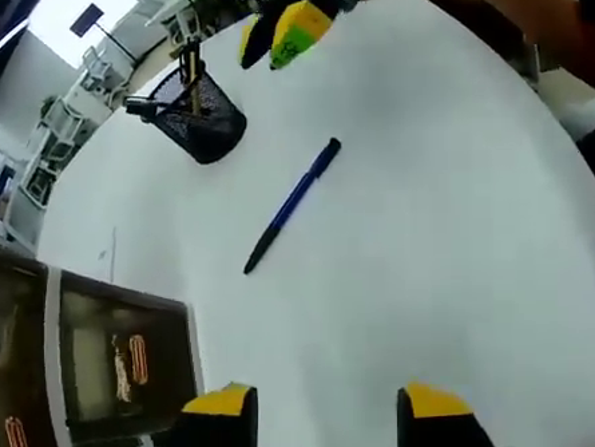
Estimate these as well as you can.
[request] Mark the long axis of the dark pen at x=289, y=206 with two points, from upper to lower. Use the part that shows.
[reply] x=338, y=140 and x=243, y=273
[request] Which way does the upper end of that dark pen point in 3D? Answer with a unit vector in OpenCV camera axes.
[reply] [0.57, -0.82, 0.11]
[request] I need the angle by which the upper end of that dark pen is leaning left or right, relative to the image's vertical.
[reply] Right by 35°
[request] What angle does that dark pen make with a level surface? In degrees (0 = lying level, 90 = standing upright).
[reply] 1°
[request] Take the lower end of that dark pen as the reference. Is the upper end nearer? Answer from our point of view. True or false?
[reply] False
